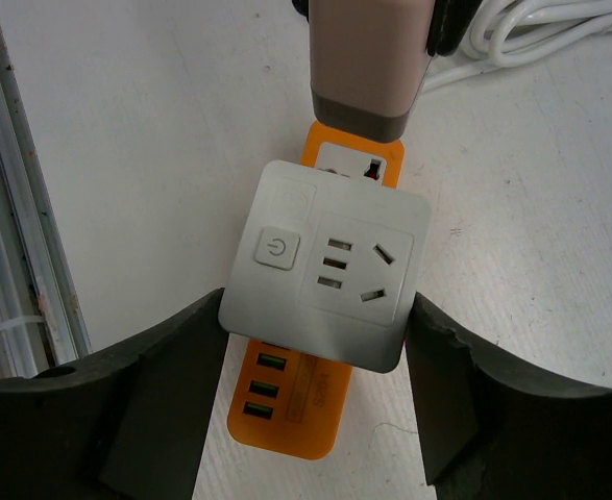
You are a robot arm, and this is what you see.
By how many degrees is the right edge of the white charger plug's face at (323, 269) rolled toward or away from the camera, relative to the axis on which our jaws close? 1 degree away
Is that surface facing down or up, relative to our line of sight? Up
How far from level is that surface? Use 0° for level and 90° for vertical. 4 degrees
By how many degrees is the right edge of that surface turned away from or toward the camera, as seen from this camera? 0 degrees
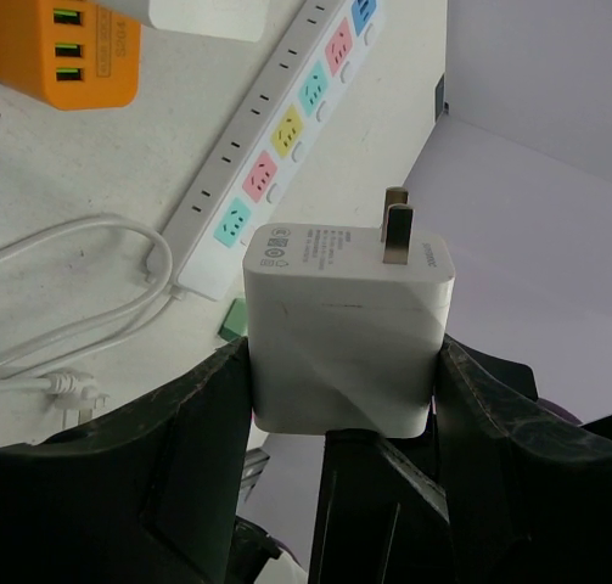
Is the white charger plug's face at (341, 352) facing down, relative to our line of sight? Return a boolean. True
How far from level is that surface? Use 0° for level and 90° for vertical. 64 degrees
